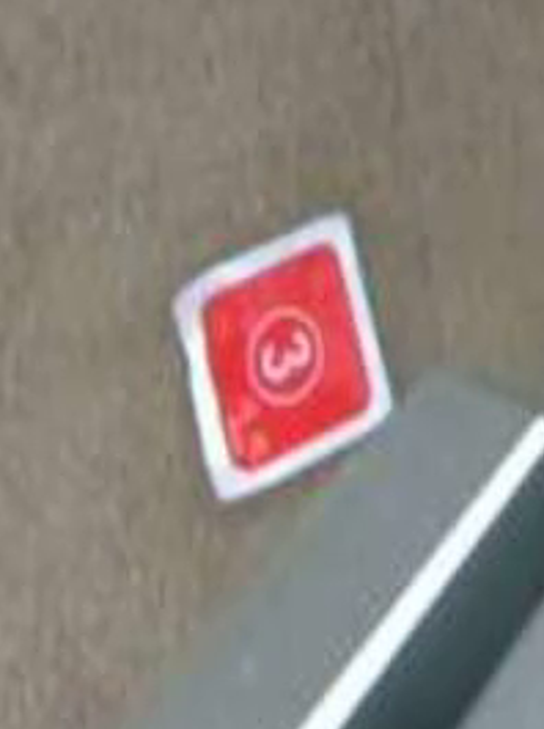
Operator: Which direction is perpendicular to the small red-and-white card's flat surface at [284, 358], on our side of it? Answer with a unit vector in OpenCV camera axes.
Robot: x=-0.03, y=0.06, z=-1.00
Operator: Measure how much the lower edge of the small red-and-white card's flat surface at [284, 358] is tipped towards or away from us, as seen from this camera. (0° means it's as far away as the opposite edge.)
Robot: away by 4 deg
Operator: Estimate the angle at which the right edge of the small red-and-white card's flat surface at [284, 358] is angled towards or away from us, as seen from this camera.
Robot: towards by 1 deg
